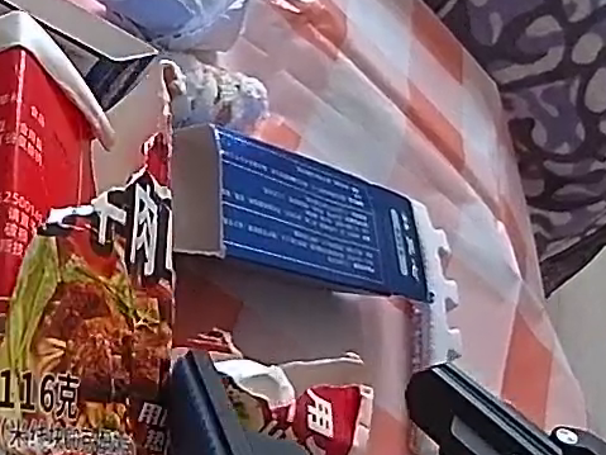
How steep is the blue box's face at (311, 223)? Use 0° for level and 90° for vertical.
11 degrees

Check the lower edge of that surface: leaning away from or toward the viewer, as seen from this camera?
toward the viewer

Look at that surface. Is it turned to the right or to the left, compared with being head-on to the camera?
to the right

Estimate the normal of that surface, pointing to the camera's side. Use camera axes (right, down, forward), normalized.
(0.77, -0.31, -0.55)

